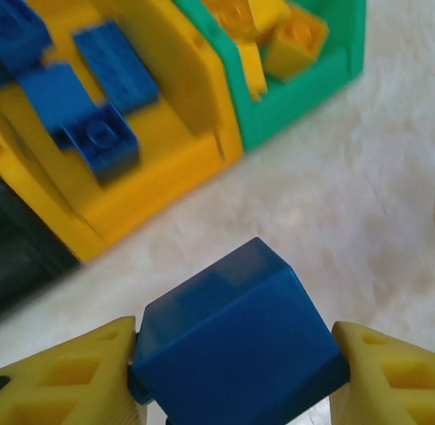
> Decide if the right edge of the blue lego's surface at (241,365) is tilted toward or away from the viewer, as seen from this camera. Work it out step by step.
Normal (right, down, forward): x=0.09, y=0.09, z=-0.99
Result: Away.
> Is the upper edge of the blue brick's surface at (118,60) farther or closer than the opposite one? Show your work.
Normal (right, down, forward): x=0.16, y=-0.24, z=-0.96
Result: Farther.
